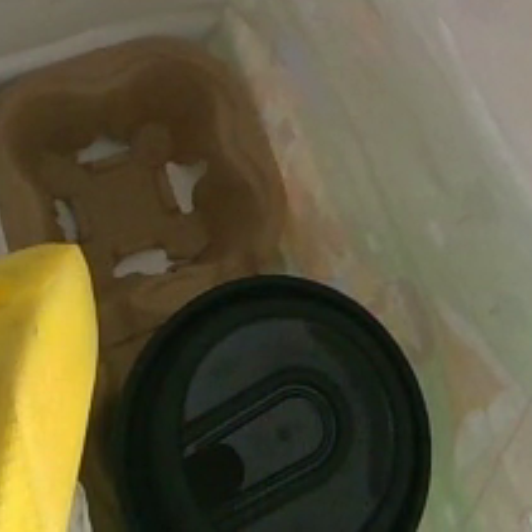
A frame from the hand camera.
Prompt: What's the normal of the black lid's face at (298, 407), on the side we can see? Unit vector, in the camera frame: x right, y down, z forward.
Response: (0.17, -0.14, -0.98)

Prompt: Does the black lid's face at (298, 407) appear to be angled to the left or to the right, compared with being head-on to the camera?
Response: Right

